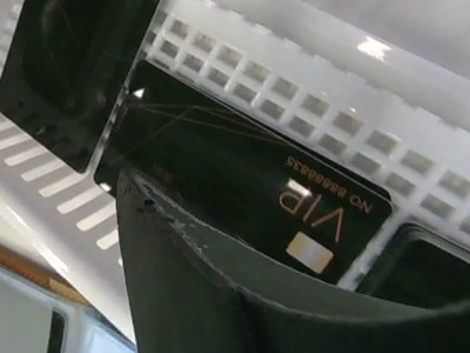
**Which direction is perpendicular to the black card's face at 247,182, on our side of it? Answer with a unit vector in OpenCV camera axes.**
[-0.33, 0.21, -0.92]

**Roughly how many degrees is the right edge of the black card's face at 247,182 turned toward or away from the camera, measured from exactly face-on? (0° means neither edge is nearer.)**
Toward the camera by 19°.

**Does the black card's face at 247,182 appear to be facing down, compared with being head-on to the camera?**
Yep.

